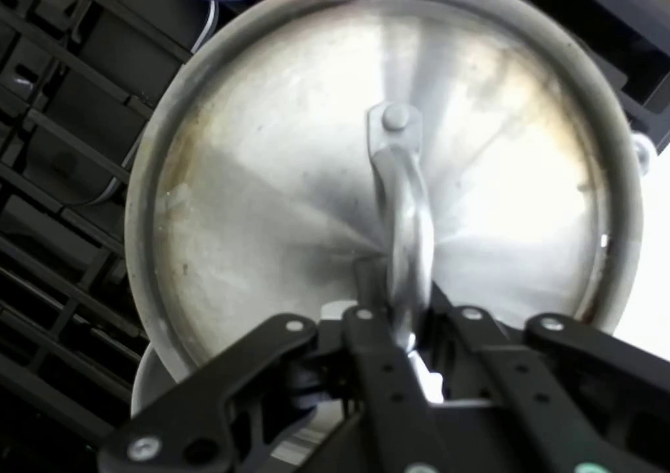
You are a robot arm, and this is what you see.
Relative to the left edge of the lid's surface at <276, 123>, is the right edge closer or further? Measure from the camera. Closer.
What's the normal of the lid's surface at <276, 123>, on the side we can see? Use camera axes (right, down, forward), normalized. x=-0.09, y=0.10, z=-0.99
